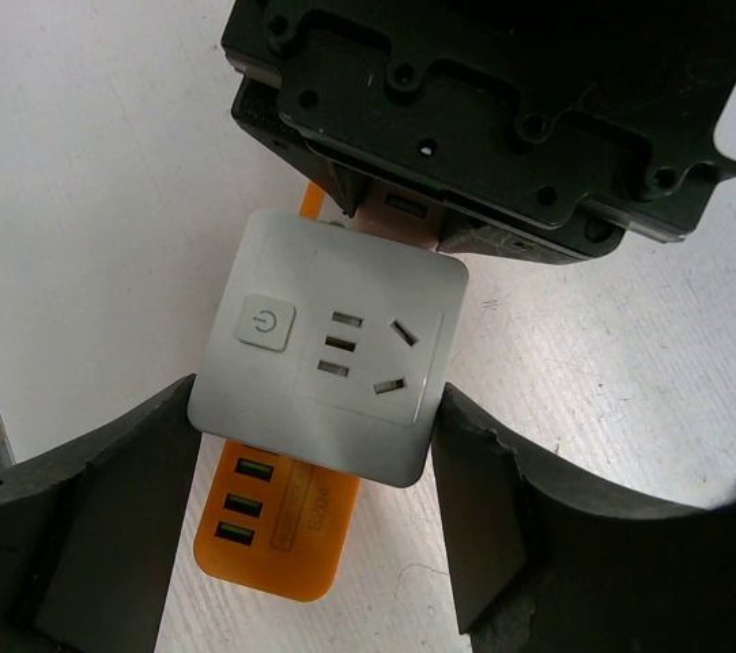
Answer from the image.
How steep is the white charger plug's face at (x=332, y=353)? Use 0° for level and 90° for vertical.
2°
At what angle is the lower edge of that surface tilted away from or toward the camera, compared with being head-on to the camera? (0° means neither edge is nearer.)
9° toward
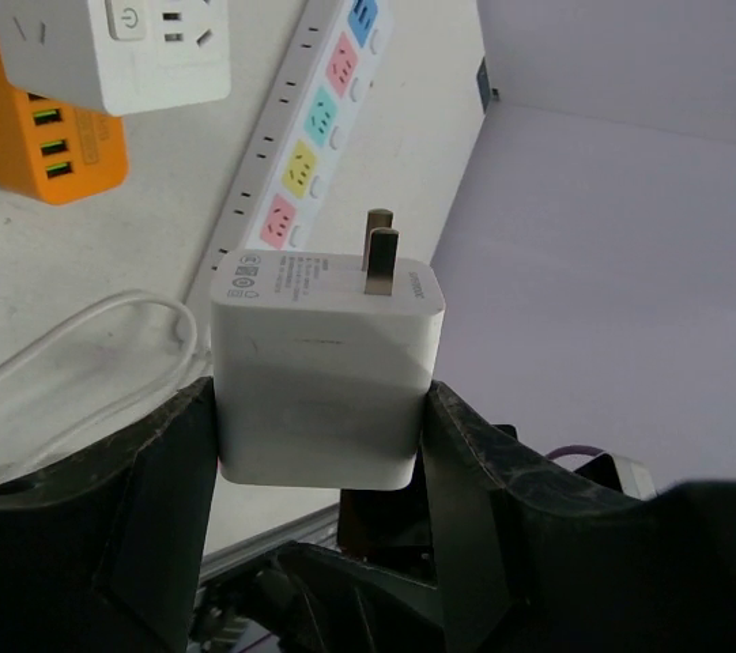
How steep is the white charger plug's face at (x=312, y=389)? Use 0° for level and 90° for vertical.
59°
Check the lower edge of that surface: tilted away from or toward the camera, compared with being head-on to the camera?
away
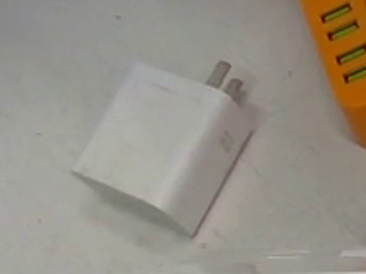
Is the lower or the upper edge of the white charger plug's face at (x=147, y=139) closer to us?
lower
